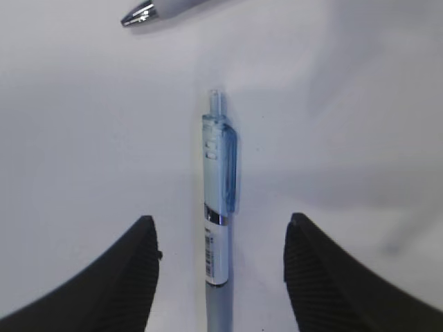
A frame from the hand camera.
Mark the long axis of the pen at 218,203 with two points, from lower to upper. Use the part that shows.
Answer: 216,331 and 220,90
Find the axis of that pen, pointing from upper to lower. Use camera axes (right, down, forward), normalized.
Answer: (-0.02, 0.96, 0.26)
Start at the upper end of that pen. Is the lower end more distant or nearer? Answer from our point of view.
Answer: more distant
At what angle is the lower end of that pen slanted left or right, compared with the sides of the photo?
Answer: 1 degree left
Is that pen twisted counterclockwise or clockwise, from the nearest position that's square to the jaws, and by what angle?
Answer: 1 degree clockwise
